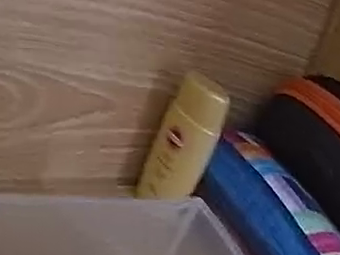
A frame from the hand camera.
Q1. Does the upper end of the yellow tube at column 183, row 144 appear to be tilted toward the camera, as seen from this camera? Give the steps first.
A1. Ends: upper column 210, row 79; lower column 153, row 207
Axis, lower to upper (right, down, forward): x=0.40, y=-0.86, z=-0.33
Result: Yes.

